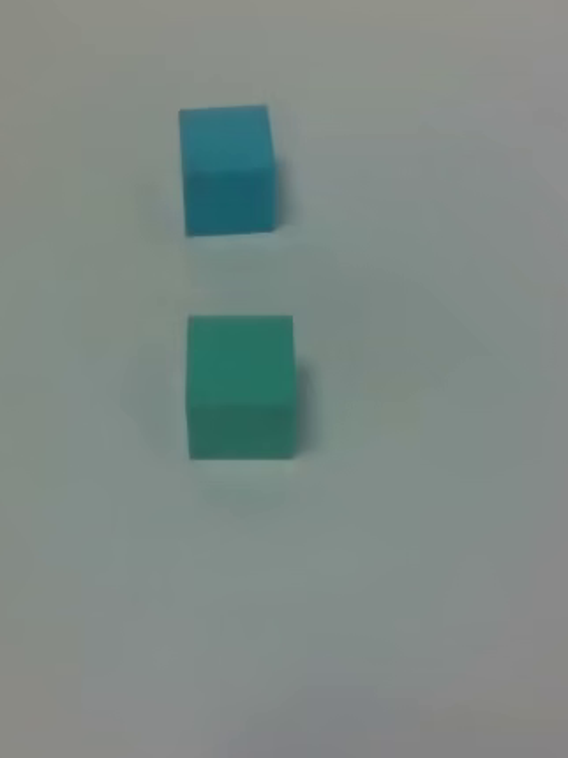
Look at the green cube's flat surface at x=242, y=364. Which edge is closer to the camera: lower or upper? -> lower
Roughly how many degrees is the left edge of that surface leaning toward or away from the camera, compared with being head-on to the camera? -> 1 deg toward
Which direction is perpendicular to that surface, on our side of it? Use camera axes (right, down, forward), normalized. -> x=0.05, y=-0.59, z=-0.81
